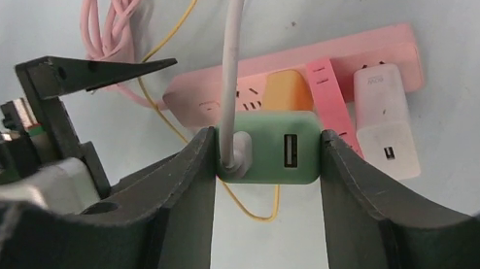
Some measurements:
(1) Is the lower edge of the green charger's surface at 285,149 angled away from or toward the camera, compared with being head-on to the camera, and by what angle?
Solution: 0 degrees
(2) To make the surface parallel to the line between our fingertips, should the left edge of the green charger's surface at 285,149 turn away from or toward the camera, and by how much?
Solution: Turn it 1 degree away from the camera
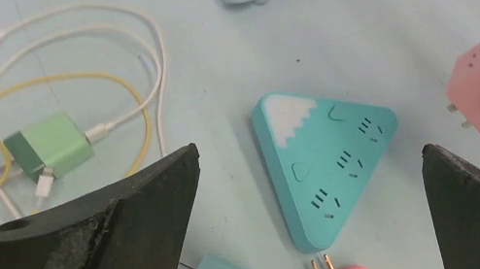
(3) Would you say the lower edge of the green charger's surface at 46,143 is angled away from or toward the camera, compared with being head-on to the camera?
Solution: Toward the camera
